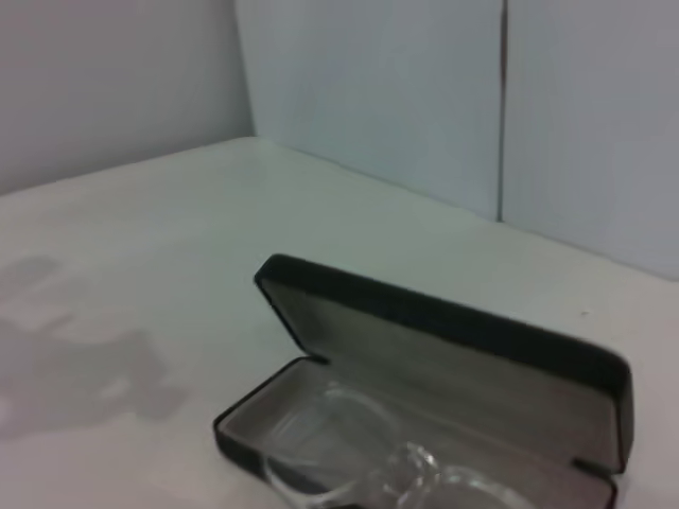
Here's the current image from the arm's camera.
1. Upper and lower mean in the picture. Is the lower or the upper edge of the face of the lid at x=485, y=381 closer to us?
upper
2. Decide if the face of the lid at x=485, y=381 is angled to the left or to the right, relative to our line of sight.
left
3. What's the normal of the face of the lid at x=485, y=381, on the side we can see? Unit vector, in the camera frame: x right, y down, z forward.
[-0.51, 0.74, -0.43]
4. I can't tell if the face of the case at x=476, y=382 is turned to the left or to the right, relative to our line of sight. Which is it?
left
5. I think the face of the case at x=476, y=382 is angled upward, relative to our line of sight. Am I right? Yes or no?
no
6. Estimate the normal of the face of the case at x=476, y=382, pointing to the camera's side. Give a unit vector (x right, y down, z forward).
[-0.52, 0.73, -0.45]
